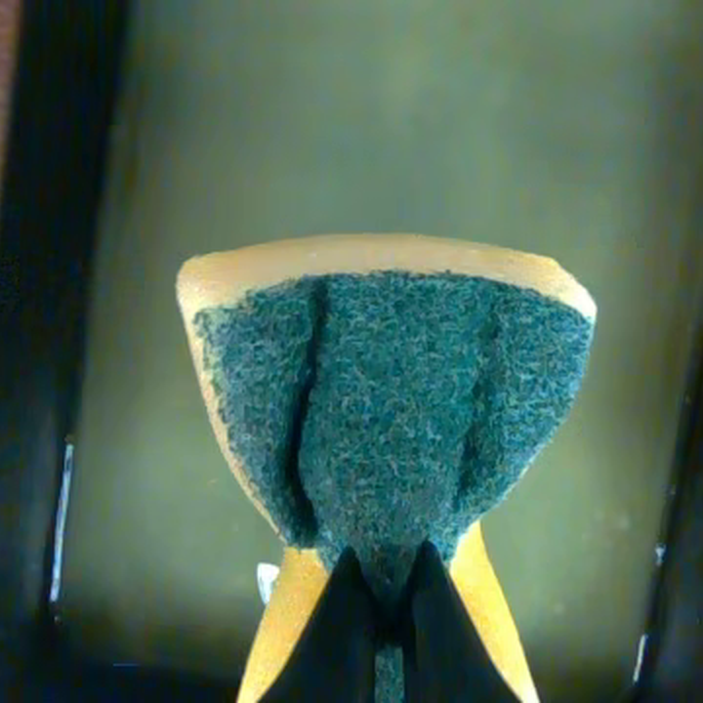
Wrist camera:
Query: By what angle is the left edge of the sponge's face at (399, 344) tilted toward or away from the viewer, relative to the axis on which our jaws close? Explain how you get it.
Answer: Normal (right, down, forward): (0.06, 0.12, -0.99)
Line between the fingertips: (1.00, 0.01, -0.07)
Result: Toward the viewer by 8°.
